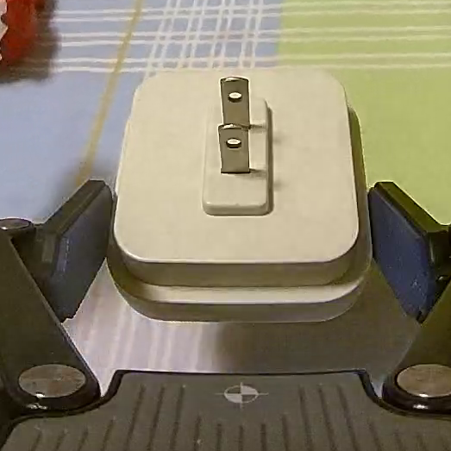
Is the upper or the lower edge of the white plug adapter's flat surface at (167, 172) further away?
The upper edge

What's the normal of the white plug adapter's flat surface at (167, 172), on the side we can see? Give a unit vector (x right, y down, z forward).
(-0.05, -0.48, -0.88)

